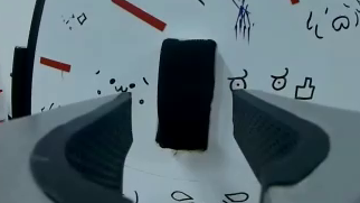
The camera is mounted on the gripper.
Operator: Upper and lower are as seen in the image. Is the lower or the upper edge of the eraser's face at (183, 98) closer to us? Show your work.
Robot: Normal (right, down, forward): (-0.07, 0.29, -0.95)
Result: The upper edge.
